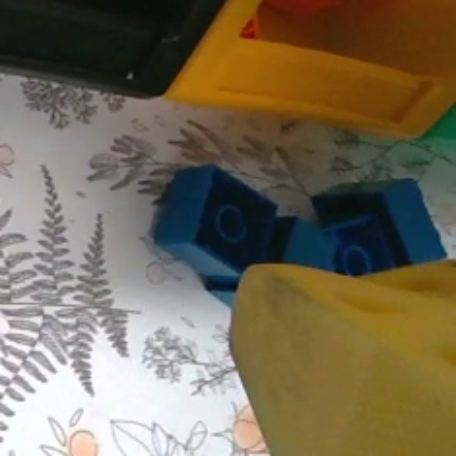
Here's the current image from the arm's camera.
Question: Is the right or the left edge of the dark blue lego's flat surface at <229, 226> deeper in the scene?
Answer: right

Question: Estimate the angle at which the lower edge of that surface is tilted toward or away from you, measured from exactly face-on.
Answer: 4° toward

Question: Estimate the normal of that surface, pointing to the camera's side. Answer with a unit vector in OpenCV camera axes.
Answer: x=0.63, y=-0.06, z=-0.78

